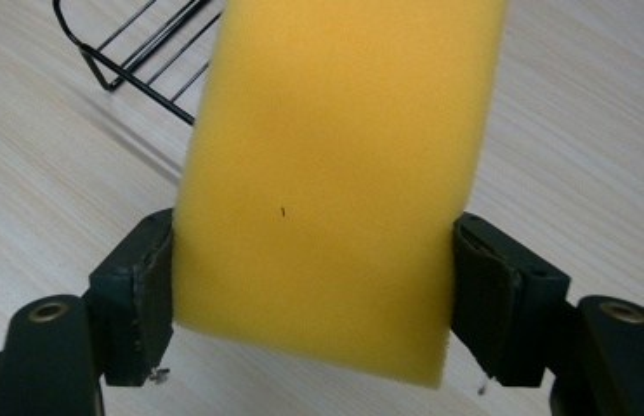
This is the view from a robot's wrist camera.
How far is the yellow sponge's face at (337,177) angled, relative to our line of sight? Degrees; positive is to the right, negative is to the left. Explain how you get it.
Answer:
Normal (right, down, forward): [0.10, 0.04, -0.99]
Result: 8
